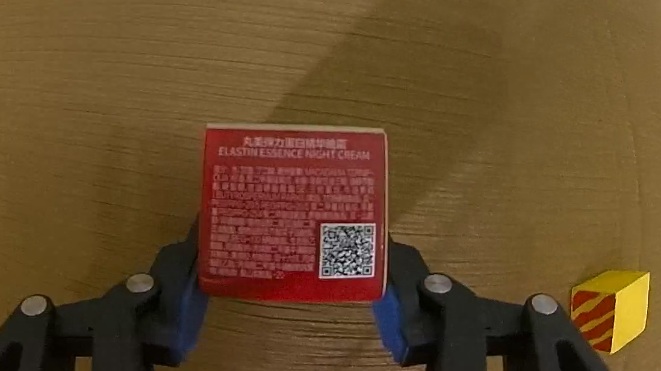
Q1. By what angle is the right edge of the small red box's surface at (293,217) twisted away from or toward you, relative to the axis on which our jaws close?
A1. Toward by 2°.

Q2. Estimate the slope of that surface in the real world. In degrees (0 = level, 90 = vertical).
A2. 5°.

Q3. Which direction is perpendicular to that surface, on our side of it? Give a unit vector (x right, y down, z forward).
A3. x=0.08, y=-0.05, z=-1.00

